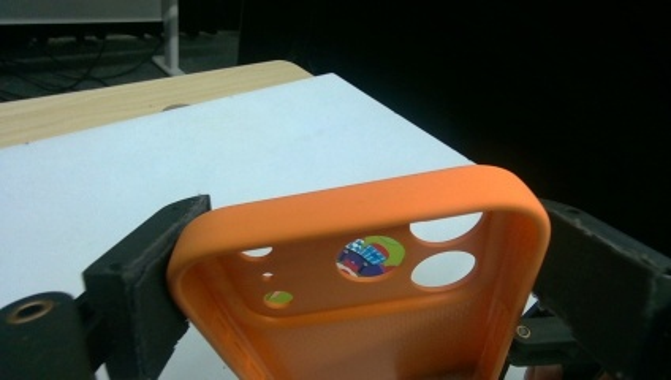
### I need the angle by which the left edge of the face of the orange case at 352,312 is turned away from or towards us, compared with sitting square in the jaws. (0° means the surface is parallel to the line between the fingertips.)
1° towards

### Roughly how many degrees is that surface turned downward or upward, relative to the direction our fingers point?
17° down

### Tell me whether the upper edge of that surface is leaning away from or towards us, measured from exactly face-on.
towards

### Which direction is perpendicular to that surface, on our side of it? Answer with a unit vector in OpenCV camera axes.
[0.03, 0.57, -0.82]

